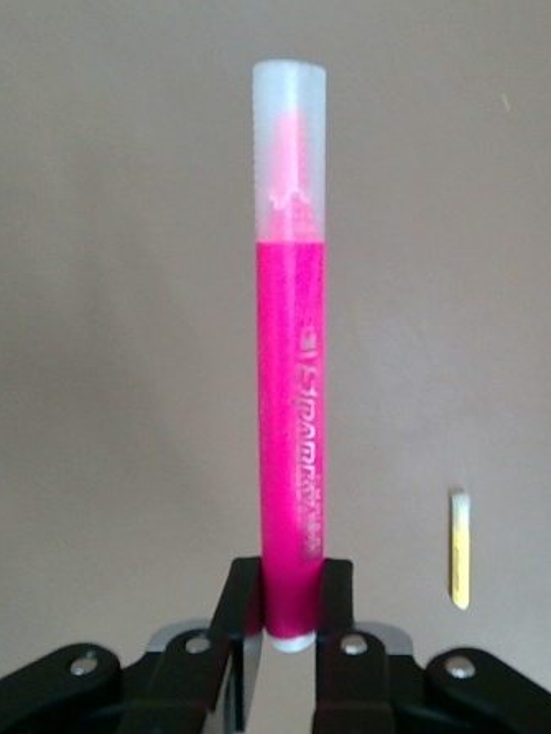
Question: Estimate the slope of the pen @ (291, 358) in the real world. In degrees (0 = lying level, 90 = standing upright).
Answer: 14°

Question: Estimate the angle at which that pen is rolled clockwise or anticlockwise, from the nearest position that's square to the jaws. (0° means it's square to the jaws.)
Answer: 1° clockwise

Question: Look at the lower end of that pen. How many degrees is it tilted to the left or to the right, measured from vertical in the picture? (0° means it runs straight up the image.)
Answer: 0°

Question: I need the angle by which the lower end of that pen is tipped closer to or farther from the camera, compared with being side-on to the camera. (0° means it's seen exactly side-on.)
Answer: 13° farther

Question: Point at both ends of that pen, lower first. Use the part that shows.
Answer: (292, 651) and (290, 62)

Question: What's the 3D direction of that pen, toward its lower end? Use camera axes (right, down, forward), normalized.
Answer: [0.01, 0.98, 0.20]

